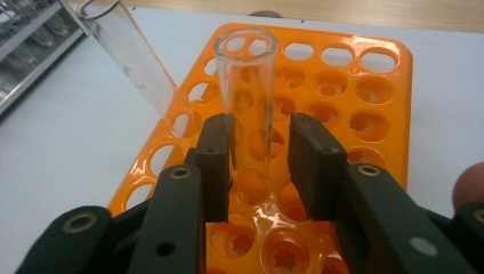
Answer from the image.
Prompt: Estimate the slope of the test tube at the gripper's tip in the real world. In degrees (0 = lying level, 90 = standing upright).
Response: 80 deg

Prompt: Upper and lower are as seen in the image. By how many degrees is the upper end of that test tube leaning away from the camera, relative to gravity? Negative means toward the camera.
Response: 8

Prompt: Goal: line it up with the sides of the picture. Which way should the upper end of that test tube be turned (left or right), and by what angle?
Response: Turn it right by 2 deg

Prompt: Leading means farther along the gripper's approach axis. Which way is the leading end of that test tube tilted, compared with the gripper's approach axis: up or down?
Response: Down

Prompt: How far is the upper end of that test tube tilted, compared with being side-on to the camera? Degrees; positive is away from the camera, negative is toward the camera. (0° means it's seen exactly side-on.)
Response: -53

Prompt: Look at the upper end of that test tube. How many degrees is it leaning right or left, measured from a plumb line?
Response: Right by 6 deg

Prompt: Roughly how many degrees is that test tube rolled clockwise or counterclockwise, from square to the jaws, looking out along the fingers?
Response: Counterclockwise by 4 deg

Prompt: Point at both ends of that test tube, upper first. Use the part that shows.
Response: column 245, row 28 and column 252, row 203

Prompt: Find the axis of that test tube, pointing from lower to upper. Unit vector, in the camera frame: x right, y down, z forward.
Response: (-0.05, -0.64, -0.77)

